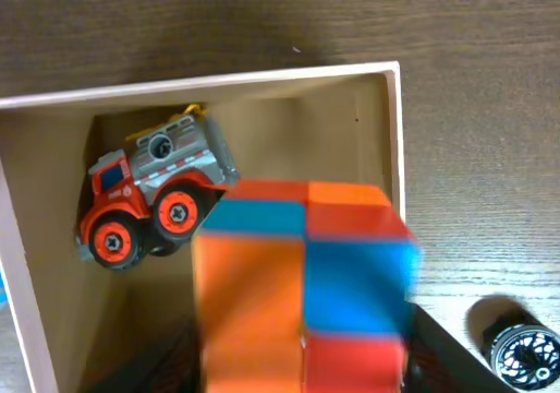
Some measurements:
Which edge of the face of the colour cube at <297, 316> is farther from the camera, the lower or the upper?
Lower
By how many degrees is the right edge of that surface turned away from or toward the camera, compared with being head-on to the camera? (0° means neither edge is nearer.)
1° toward
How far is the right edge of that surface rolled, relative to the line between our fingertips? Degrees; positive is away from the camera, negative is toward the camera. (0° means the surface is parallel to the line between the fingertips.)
-1
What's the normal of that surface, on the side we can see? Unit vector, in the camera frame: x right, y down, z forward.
(-0.06, 0.14, -0.99)
